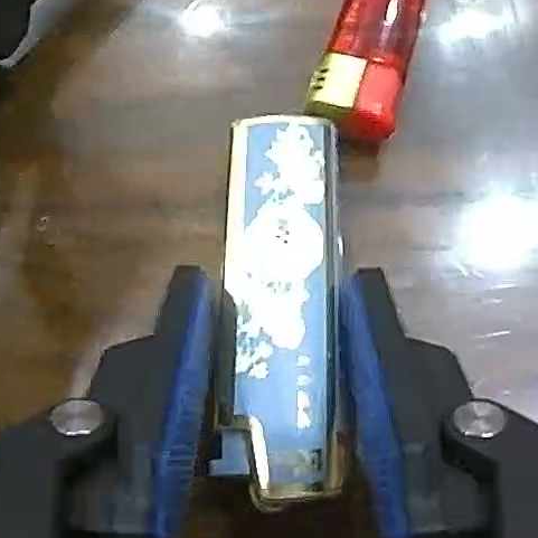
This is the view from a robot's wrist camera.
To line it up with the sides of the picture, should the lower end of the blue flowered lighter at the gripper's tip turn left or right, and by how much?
Turn it right by 3°

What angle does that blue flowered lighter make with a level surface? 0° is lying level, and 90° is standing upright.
4°

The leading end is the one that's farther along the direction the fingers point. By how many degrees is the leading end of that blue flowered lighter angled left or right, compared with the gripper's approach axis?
Right by 4°

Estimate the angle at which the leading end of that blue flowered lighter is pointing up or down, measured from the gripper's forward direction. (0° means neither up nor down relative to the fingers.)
Up by 37°

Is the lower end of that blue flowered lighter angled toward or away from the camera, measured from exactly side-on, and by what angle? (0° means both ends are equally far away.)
Toward by 23°

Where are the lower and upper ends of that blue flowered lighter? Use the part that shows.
(270, 507) and (290, 115)

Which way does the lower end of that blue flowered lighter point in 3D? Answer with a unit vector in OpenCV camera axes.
(-0.06, 0.91, -0.42)

